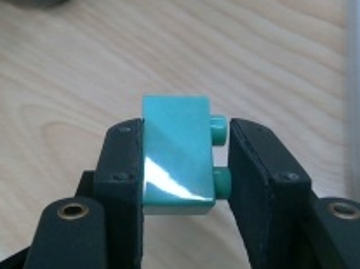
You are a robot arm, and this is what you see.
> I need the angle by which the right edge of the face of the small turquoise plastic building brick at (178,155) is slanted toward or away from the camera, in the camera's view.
2 degrees away
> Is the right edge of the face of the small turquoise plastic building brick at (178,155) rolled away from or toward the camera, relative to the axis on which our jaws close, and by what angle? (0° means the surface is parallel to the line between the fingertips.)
2 degrees toward
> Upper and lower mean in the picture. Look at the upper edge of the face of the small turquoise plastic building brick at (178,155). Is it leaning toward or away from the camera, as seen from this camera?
Away
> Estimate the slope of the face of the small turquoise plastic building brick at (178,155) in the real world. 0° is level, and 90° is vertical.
7 degrees
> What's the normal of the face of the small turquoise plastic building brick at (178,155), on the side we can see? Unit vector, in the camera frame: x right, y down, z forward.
[0.03, -0.47, -0.88]
